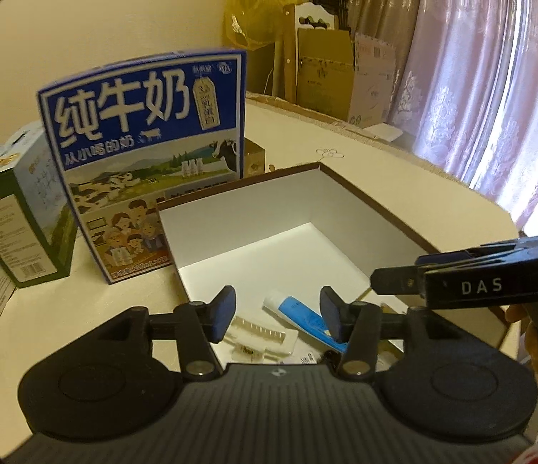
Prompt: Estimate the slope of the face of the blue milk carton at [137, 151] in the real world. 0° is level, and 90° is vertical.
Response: 89 deg

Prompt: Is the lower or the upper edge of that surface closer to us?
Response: upper

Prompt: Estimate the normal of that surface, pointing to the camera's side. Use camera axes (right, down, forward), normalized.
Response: (0.48, 0.59, -0.65)

